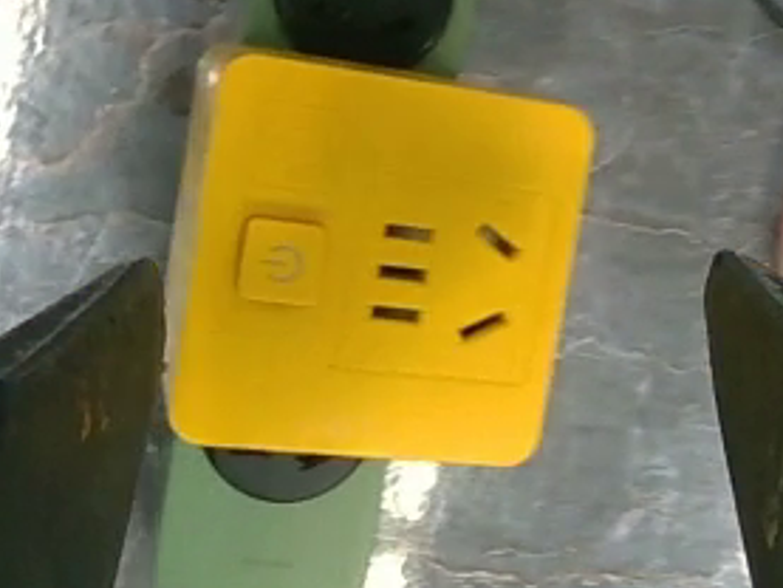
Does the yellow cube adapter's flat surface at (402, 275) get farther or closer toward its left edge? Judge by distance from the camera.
Closer
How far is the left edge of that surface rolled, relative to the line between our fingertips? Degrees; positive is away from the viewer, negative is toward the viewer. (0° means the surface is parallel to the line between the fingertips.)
-15
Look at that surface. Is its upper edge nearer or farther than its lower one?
Nearer
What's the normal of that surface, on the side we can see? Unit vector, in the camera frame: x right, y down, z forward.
x=0.20, y=0.23, z=-0.95
